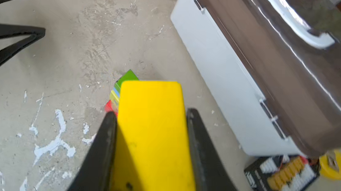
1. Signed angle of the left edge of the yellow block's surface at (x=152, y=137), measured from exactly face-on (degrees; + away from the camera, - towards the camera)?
-3
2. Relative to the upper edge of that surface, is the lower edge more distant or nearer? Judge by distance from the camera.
Nearer
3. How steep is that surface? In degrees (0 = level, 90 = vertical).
17°
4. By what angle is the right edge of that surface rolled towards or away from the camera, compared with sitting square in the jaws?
1° away
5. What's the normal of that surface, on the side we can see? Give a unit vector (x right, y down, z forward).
[0.11, -0.45, -0.88]
